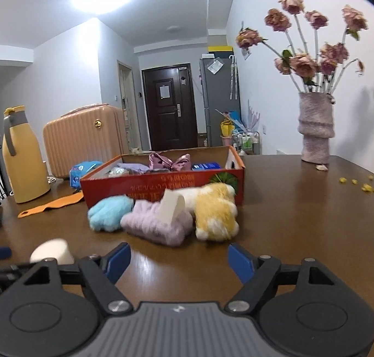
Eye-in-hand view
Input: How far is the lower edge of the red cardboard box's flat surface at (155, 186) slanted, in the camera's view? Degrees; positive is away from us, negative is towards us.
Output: 26
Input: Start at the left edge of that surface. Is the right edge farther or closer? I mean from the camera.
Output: closer
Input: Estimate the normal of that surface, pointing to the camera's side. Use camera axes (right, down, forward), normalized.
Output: [-0.09, 0.39, -0.92]
